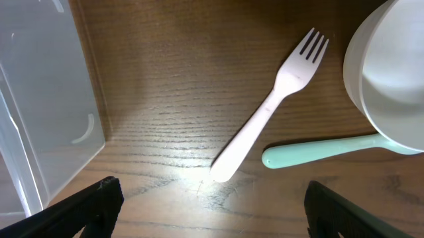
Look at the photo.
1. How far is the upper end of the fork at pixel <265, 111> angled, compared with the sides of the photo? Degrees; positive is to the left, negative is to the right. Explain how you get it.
Ends: upper <323, 33>; lower <214, 179>
Result: -37
